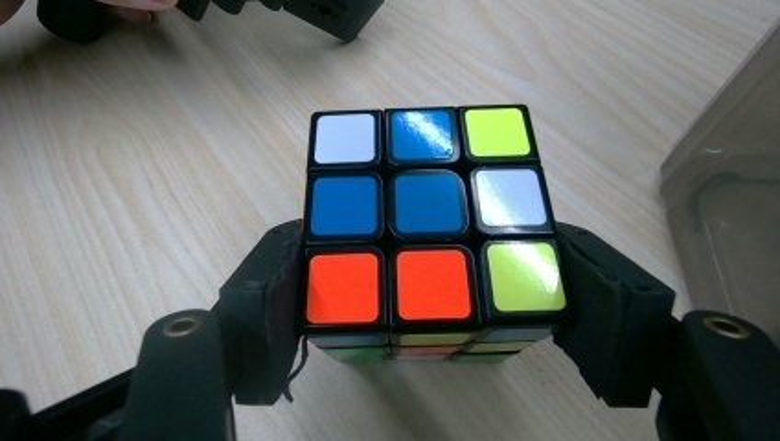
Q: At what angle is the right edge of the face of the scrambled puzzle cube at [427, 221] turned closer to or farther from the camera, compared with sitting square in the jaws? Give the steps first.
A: Normal (right, down, forward): [-0.02, -0.40, -0.92]
Line between the fingertips: [1.00, 0.01, 0.01]
Result: 2° closer to the camera.
